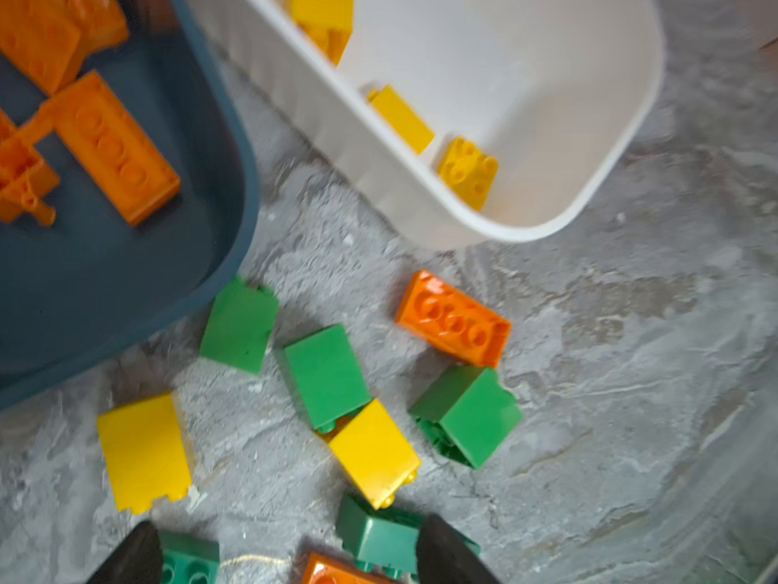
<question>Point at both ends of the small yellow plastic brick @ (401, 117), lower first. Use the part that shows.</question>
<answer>(427, 146) and (374, 88)</answer>
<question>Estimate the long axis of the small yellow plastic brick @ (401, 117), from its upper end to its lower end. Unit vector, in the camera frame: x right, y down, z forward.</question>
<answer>x=0.69, y=0.68, z=0.25</answer>
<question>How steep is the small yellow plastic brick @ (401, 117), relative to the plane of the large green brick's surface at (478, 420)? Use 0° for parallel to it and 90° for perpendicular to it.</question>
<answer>2 degrees</answer>
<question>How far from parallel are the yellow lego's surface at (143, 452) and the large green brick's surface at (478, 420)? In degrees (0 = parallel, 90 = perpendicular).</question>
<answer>2 degrees</answer>
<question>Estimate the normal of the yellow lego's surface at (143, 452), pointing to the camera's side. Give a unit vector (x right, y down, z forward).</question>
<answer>x=0.46, y=-0.14, z=-0.88</answer>
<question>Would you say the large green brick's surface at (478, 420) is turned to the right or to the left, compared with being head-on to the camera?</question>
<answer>to the right</answer>
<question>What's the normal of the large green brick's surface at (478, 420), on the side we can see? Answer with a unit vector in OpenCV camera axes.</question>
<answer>x=0.43, y=-0.14, z=-0.89</answer>
